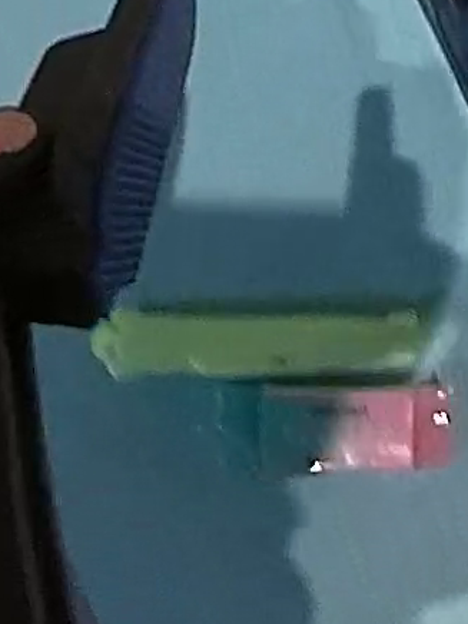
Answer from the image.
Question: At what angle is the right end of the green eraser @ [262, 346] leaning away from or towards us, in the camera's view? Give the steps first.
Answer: Ends: right [433, 340]; left [92, 337]
Axis, left to right (right, down, forward): x=1.00, y=0.01, z=0.07
Result: away by 6 deg

